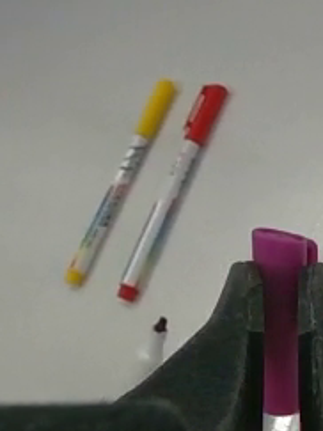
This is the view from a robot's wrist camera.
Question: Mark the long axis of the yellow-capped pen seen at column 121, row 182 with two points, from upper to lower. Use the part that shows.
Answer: column 170, row 81 and column 71, row 285

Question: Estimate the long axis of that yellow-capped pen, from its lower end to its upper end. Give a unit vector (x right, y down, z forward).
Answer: [0.40, -0.89, 0.24]

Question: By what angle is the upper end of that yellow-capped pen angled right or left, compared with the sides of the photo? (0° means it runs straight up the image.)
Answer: Right by 26 degrees.

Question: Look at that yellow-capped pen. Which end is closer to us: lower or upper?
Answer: Lower.

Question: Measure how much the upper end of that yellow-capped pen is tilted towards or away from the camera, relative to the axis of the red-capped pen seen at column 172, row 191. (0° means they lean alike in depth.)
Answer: 0 degrees.

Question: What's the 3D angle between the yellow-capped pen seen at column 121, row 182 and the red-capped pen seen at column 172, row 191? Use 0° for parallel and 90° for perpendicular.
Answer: 1 degree.

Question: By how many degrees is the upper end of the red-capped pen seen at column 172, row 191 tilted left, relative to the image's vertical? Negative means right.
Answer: -23

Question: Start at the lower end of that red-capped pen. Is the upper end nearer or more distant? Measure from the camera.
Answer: More distant.

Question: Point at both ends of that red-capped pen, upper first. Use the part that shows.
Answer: column 218, row 84 and column 125, row 300

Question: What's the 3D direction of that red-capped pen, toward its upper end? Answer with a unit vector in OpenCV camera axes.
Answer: [0.38, -0.90, 0.23]

